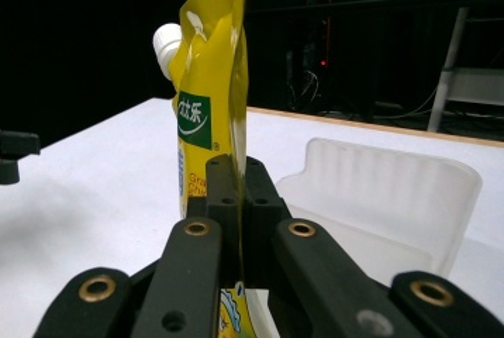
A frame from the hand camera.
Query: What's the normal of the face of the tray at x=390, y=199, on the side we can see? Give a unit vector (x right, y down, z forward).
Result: x=-0.61, y=0.33, z=-0.72
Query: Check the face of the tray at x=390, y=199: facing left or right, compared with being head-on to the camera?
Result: left
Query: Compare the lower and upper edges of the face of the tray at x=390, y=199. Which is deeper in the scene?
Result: the lower edge
